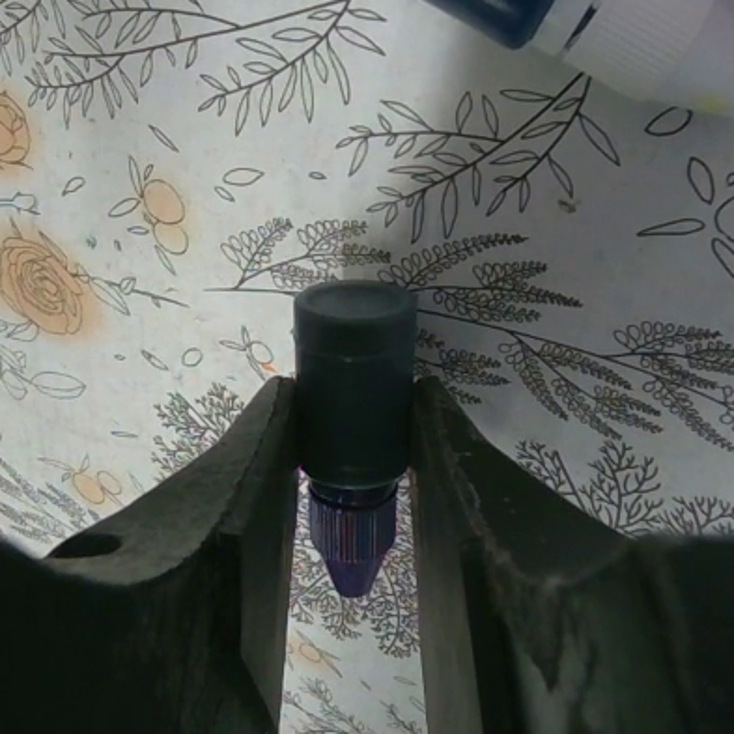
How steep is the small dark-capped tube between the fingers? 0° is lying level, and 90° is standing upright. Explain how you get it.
Ends: upper (357, 281); lower (349, 596)
Axis, lower to upper (right, down, forward): [0.03, -0.88, -0.47]
Up: [-0.44, 0.53, -0.72]
Result: 8 degrees

